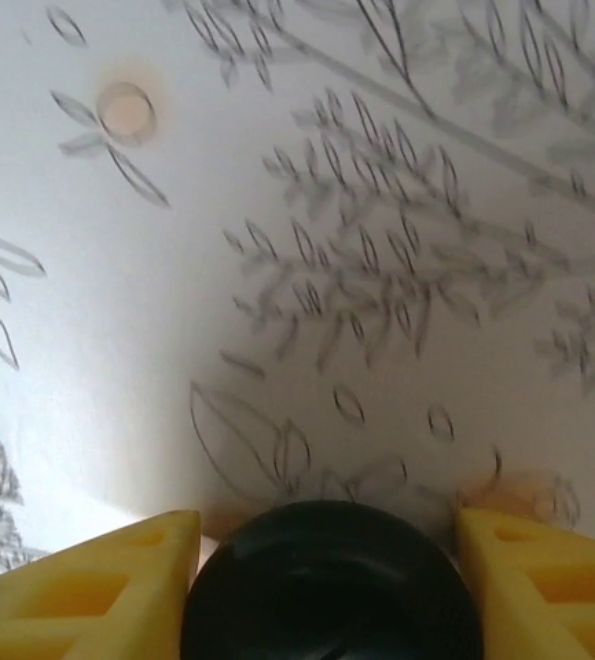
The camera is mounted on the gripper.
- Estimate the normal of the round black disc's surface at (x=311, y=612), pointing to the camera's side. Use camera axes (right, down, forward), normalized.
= x=-0.17, y=0.00, z=-0.99
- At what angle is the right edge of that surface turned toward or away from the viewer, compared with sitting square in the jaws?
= 7 deg toward
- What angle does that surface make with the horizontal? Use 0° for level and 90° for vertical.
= 16 deg
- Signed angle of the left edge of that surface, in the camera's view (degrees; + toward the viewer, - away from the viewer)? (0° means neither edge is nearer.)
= -9
